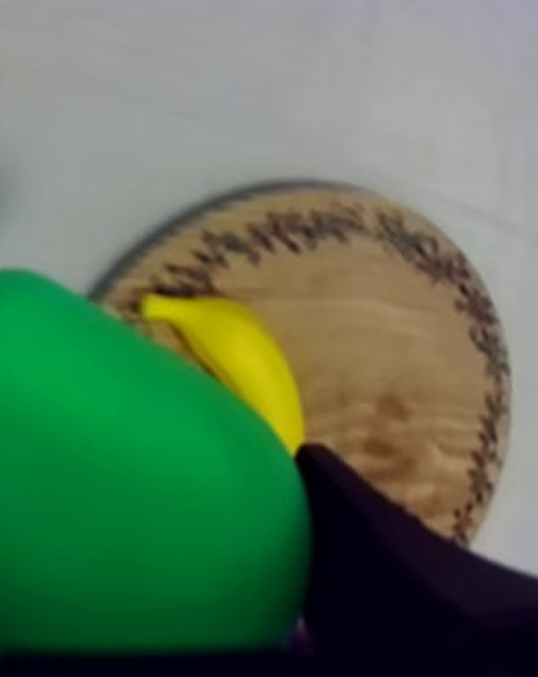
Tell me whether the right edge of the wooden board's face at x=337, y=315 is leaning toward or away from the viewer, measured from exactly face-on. away
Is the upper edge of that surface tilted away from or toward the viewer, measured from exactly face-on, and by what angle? toward by 15 degrees
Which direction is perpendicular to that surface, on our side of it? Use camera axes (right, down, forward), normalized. (0.44, 0.26, -0.86)
